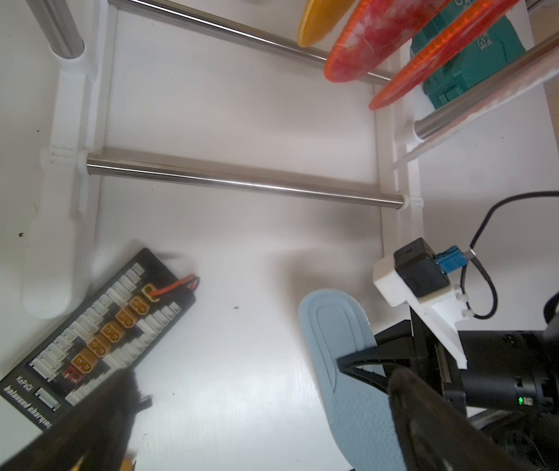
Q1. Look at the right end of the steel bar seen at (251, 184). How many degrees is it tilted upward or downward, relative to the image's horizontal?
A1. 7° downward

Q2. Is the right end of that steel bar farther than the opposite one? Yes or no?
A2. Yes

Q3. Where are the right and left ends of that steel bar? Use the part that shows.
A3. (403, 203) and (86, 163)

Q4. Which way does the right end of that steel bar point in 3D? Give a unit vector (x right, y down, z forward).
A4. x=0.93, y=0.06, z=0.36

